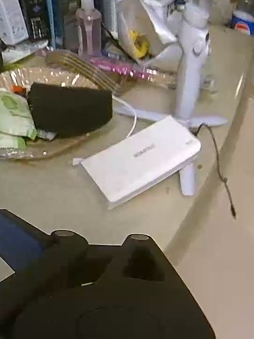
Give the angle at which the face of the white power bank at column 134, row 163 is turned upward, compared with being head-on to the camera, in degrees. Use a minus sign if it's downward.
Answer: 43
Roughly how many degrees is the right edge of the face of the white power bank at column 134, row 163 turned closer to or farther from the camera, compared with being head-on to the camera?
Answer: 6 degrees farther from the camera
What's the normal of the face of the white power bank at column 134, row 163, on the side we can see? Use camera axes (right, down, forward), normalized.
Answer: x=0.07, y=-0.67, z=-0.74
